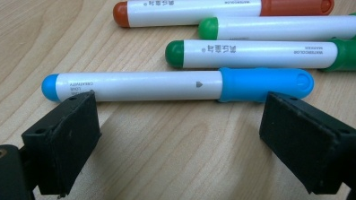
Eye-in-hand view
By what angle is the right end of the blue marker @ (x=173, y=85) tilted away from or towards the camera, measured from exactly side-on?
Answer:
Away by 2°.
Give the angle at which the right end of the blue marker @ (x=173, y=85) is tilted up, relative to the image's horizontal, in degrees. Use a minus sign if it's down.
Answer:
0
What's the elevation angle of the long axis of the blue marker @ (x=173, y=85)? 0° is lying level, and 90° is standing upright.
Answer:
1°.
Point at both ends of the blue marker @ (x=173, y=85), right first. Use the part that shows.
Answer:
(x=313, y=85) and (x=42, y=85)
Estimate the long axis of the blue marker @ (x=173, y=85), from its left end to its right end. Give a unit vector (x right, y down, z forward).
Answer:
x=1.00, y=0.00, z=0.04
